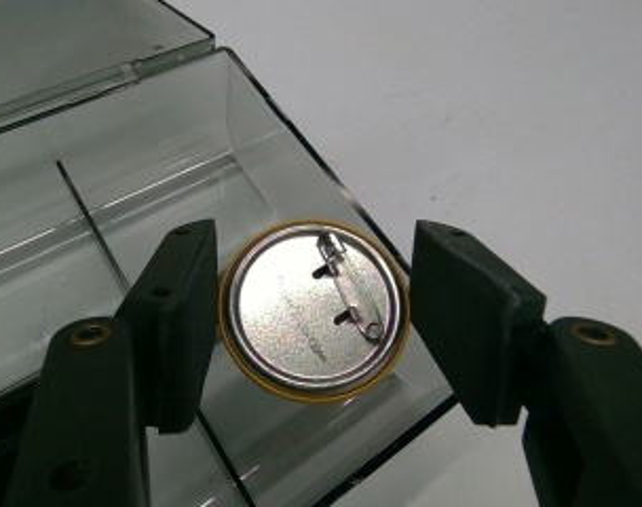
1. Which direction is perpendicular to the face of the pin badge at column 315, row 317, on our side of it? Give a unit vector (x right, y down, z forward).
[0.10, -0.36, -0.93]
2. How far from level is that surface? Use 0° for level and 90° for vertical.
7°
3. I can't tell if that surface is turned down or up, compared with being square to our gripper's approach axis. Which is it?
up
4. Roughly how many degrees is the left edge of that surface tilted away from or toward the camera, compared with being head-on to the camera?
toward by 5°
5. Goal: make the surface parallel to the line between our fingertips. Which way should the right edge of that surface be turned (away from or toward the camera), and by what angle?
turn it toward the camera by 2°
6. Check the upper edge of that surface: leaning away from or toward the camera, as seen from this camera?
away
